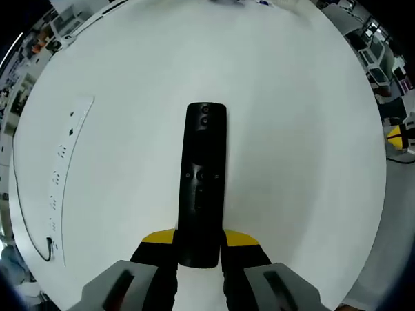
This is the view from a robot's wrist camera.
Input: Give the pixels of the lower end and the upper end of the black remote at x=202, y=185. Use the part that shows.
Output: x=196, y=268 and x=208, y=102
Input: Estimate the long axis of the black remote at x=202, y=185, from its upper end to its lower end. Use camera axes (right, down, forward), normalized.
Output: (-0.06, 0.98, -0.17)
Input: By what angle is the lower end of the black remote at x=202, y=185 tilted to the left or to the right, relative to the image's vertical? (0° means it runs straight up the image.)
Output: Left by 4°
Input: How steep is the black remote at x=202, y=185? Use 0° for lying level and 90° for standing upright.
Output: 1°
